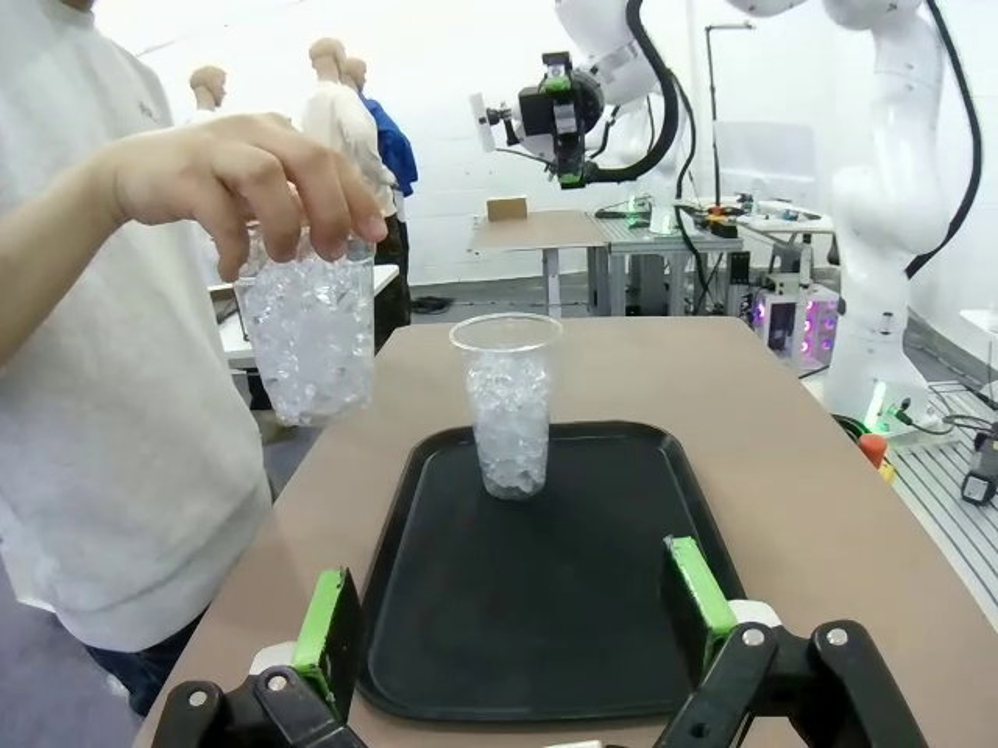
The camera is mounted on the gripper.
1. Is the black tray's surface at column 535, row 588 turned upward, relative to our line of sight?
yep
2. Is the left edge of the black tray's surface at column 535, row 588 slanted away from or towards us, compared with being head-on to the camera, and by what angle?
away from us by 2 deg
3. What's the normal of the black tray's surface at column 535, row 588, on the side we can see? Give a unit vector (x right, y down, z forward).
x=-0.06, y=-0.91, z=-0.41
